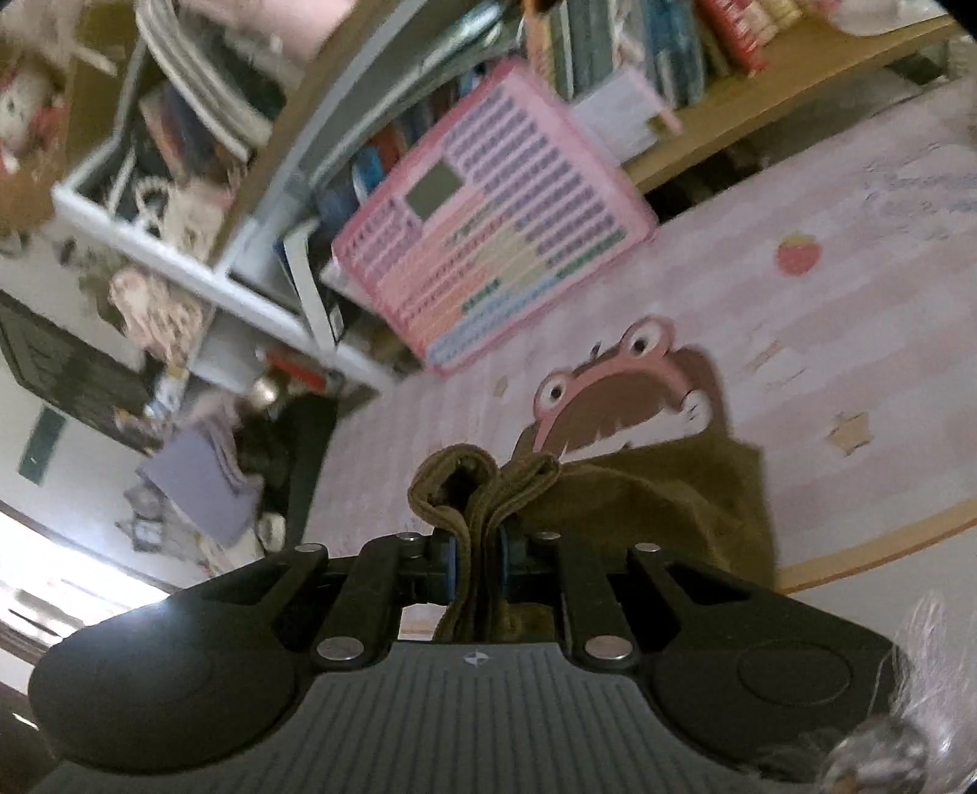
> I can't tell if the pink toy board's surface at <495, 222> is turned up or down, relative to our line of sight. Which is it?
down
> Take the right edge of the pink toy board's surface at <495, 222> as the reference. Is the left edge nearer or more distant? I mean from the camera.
more distant
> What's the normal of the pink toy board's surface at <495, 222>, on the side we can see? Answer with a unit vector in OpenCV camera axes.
x=-0.35, y=0.52, z=-0.78
